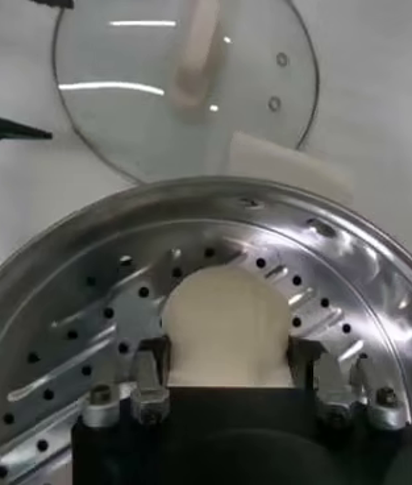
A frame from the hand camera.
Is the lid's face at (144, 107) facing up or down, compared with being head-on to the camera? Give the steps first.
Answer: Normal (right, down, forward): x=0.16, y=-0.16, z=-0.97
Result: up
